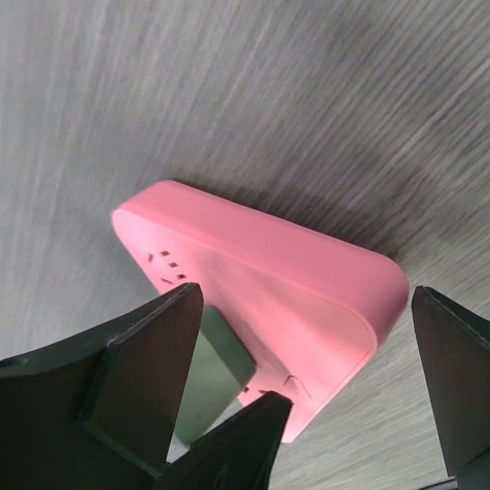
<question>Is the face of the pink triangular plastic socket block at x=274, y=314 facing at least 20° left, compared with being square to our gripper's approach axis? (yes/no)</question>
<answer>yes</answer>
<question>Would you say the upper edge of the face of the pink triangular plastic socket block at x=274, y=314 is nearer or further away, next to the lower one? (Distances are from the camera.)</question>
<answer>nearer</answer>
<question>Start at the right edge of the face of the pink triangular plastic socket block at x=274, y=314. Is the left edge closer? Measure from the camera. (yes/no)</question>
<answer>no</answer>
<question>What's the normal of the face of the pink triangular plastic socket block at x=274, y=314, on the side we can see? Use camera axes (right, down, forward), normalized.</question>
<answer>[-0.63, 0.53, -0.58]</answer>
